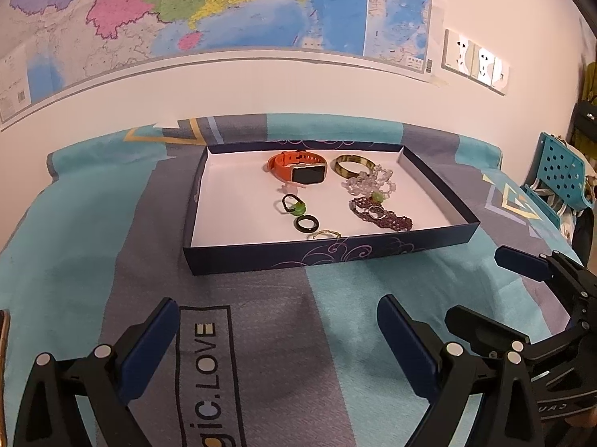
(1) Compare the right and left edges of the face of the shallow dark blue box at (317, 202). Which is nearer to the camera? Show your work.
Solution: Normal (right, down, forward): (0.09, -0.74, -0.67)
Result: Left
